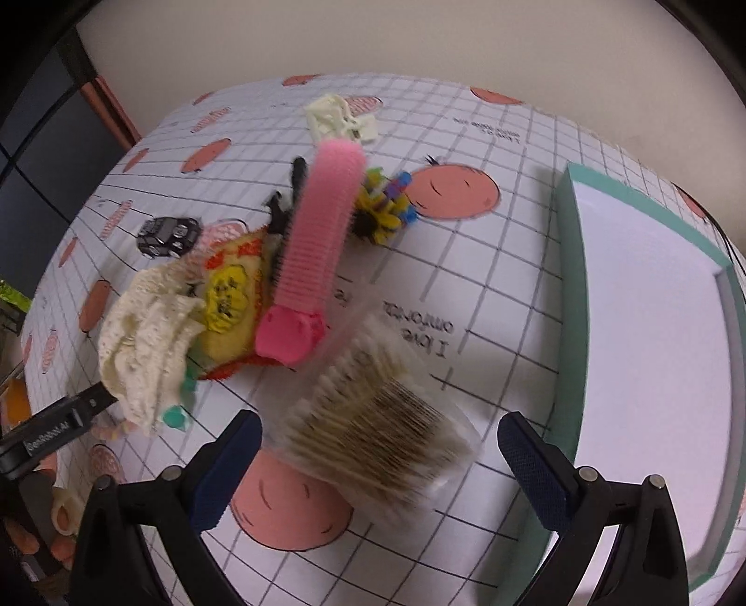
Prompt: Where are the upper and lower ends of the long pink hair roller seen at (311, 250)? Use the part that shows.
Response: (348, 139) and (283, 365)

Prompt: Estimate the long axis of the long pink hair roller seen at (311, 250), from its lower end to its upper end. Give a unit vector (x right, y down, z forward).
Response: (0.27, -0.96, -0.03)

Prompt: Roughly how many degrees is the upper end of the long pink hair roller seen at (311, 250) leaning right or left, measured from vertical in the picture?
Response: Right by 16 deg.

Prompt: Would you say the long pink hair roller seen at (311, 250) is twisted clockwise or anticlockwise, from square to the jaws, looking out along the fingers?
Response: Clockwise.

